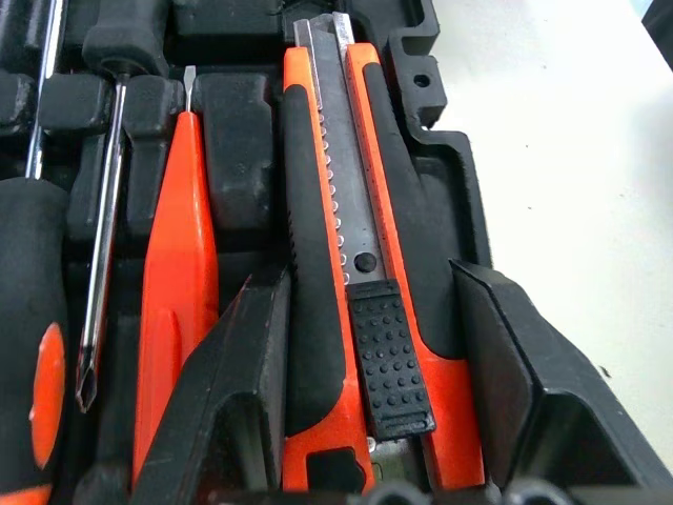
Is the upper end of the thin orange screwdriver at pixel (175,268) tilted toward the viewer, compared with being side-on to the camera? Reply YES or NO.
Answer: NO
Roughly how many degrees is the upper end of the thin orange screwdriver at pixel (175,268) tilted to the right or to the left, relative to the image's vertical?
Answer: To the right by 7°
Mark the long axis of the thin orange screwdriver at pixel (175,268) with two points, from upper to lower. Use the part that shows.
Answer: (201,68) and (150,481)
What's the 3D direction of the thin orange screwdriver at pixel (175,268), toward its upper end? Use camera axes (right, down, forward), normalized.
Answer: x=-0.06, y=-0.89, z=0.44
